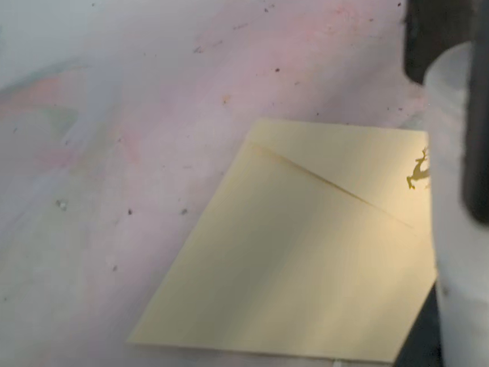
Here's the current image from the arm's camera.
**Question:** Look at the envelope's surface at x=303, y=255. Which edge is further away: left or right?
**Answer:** left

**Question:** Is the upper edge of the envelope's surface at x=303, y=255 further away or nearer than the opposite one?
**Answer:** further away

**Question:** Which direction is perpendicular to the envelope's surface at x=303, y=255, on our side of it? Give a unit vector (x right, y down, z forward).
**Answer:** x=-0.40, y=-0.50, z=-0.77

